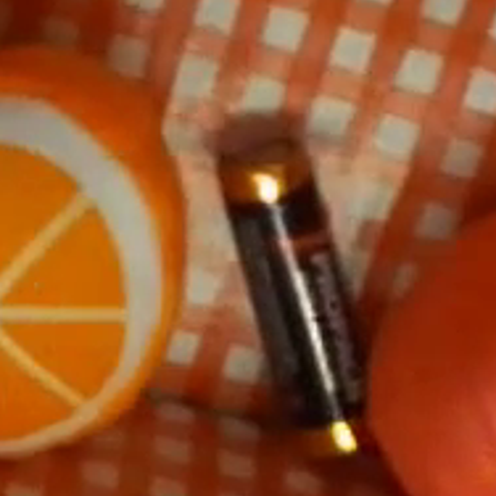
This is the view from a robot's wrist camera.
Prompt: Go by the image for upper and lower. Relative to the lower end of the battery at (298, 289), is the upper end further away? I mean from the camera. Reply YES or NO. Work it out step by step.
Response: Ends: upper (249, 118); lower (345, 457)
Axis, lower to upper (right, down, forward): [-0.27, -0.91, -0.31]
Result: NO

